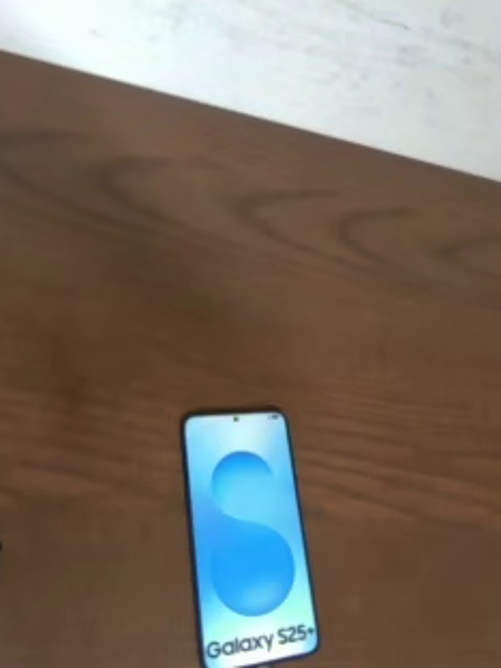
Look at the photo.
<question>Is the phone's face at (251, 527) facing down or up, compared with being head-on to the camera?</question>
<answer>Up.</answer>
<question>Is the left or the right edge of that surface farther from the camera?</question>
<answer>The right edge.</answer>
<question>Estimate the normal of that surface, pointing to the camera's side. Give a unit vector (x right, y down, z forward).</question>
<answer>x=0.26, y=-0.39, z=-0.88</answer>
